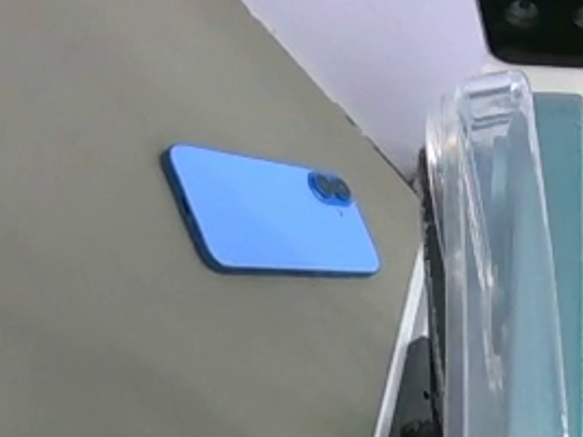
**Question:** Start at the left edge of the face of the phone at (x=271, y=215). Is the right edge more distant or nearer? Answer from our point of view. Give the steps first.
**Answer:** Normal (right, down, forward): [0.67, -0.49, -0.56]
Result: more distant

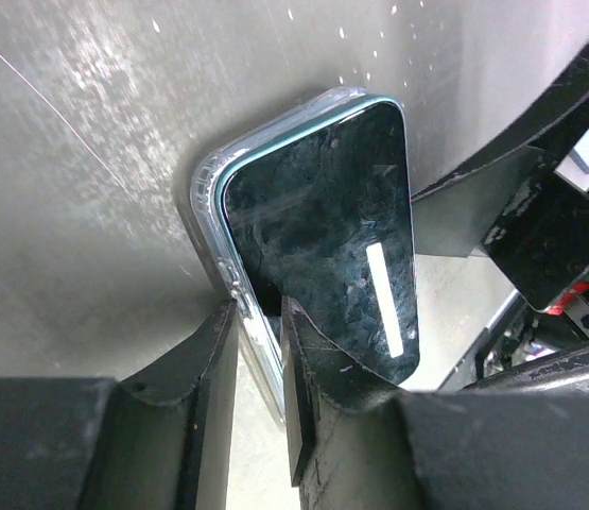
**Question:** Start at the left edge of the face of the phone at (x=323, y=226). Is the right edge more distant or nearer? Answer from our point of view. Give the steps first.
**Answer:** Normal (right, down, forward): [0.55, 0.38, -0.74]
Result: more distant

